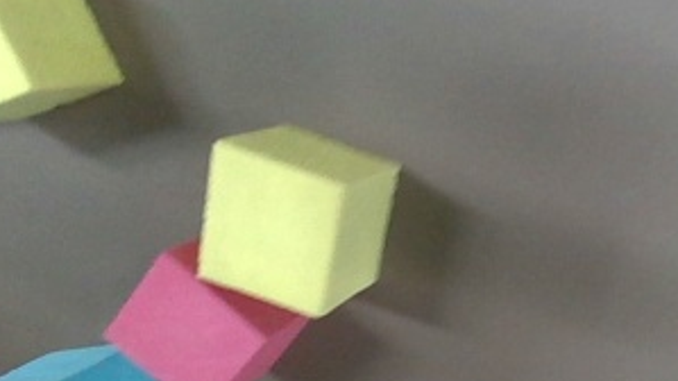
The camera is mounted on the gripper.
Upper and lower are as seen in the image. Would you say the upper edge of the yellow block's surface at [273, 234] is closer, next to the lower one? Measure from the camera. Yep
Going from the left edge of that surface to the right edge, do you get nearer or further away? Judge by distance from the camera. Nearer
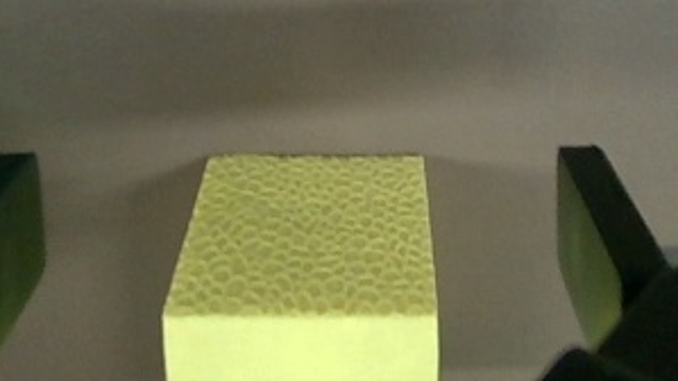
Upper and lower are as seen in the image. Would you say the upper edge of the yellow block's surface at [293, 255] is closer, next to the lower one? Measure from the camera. Nope
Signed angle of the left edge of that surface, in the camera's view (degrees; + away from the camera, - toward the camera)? 8
